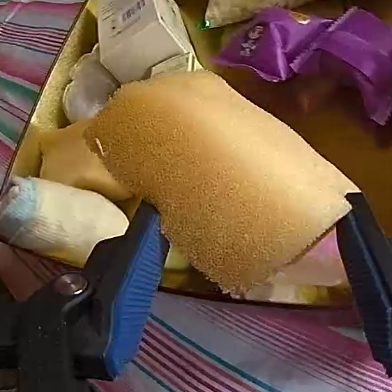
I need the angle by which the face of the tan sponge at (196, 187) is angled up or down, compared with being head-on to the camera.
up by 3°
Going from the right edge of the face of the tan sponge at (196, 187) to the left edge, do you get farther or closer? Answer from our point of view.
farther
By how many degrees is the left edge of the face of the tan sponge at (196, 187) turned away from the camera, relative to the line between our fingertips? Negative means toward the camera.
21
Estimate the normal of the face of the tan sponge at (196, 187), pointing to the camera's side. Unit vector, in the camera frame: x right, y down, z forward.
[-0.47, -0.03, -0.88]
